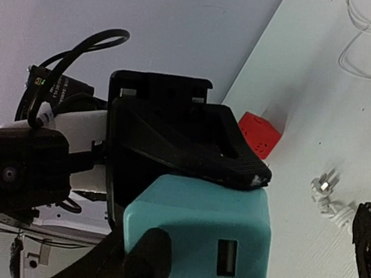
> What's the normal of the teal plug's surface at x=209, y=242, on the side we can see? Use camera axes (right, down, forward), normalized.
[-0.24, 0.10, -0.97]
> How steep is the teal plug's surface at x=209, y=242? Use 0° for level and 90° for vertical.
50 deg
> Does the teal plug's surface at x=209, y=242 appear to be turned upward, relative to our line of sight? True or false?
false
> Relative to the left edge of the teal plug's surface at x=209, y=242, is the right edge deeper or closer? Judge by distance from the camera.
closer
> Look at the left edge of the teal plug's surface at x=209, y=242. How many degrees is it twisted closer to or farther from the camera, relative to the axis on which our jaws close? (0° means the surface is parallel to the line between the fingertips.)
0 deg
